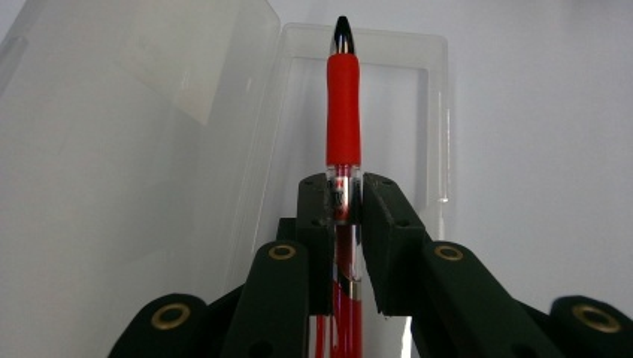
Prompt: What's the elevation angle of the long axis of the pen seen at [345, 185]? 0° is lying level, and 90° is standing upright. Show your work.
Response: Ends: lower [349, 357]; upper [341, 17]
Axis, upper to lower (right, down, forward): (0.01, 0.99, -0.12)
Up: (-0.02, -0.34, -0.94)
Result: 13°

